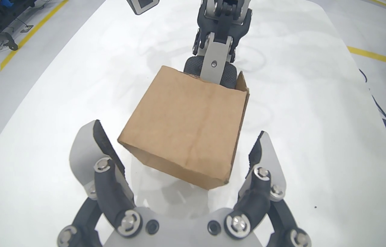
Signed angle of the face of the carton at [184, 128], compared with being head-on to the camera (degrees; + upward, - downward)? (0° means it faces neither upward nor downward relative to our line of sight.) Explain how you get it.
Normal (right, down, forward): x=0.08, y=-0.49, z=-0.87
Result: 27
